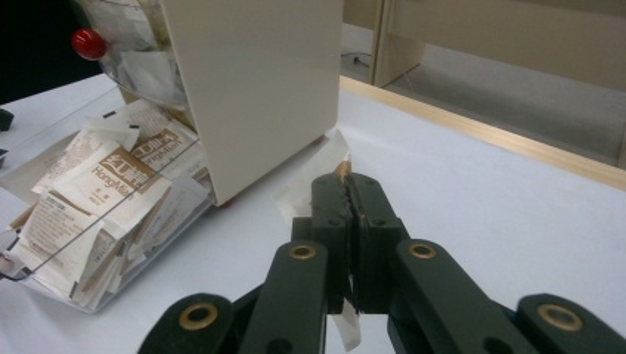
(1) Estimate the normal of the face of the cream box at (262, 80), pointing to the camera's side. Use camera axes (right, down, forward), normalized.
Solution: x=0.76, y=0.43, z=-0.49
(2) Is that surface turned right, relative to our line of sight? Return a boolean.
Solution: True
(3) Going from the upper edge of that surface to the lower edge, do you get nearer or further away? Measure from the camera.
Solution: Further away.
